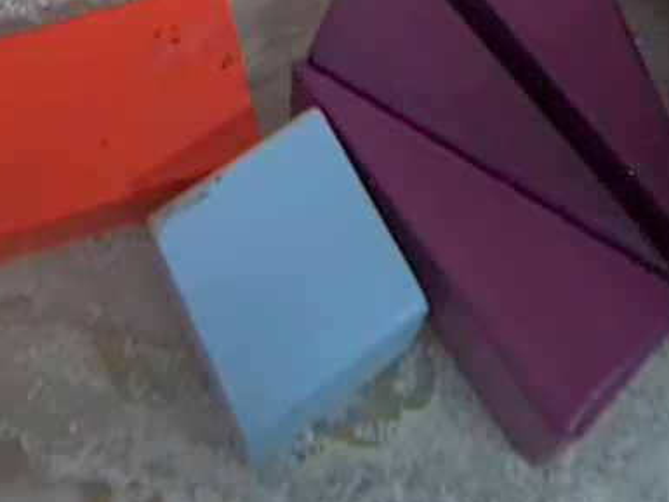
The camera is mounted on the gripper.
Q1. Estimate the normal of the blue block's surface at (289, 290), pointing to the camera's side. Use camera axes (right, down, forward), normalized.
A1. x=0.05, y=-0.22, z=-0.98

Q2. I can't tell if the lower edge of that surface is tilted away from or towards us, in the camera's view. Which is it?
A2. Towards

